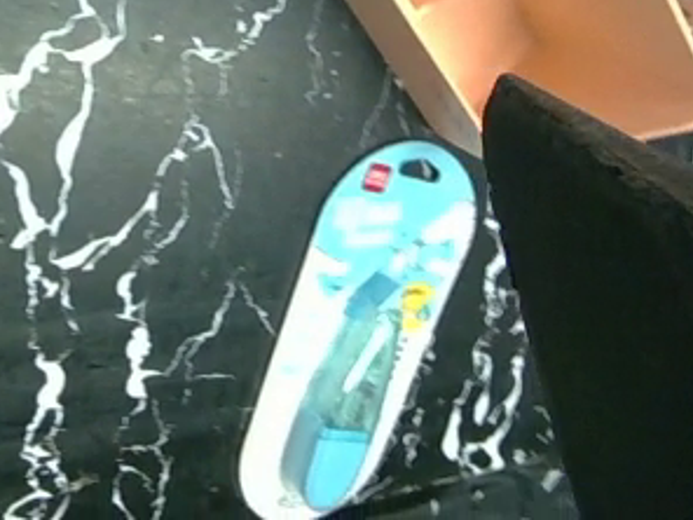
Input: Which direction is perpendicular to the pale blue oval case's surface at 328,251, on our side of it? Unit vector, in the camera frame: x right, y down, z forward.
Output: (0.53, 0.42, -0.74)
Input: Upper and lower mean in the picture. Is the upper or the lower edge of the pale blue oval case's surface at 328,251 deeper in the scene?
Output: the lower edge
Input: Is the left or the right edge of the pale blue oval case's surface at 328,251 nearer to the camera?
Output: the left edge
